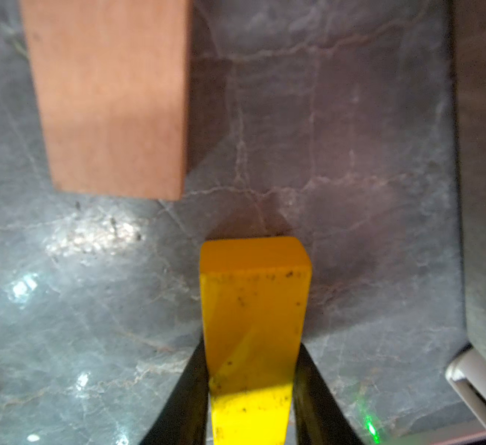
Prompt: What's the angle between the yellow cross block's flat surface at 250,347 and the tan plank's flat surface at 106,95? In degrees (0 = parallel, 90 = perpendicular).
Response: 2°.

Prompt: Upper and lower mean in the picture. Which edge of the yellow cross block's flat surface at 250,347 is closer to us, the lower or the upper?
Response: The upper edge.

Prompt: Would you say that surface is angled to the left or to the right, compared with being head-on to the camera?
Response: To the right.

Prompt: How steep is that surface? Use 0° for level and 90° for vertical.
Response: 2°.

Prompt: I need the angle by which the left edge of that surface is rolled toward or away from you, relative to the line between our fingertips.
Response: 6° toward me.

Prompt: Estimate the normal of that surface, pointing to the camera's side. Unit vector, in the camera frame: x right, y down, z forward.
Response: (0.09, 0.43, -0.90)

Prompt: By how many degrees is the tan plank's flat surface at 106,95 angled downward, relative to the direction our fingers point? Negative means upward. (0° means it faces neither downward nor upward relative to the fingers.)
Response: -1

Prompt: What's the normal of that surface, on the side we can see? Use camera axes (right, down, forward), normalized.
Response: (0.12, 0.44, -0.89)

